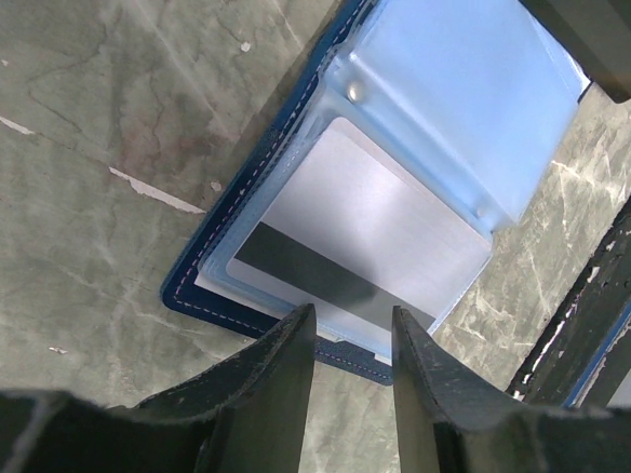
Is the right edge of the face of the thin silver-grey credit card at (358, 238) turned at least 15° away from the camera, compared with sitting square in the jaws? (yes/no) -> yes
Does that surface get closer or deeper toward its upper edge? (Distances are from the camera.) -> closer
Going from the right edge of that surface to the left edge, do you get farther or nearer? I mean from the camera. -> nearer
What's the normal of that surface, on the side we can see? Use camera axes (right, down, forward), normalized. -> x=0.39, y=0.40, z=-0.83
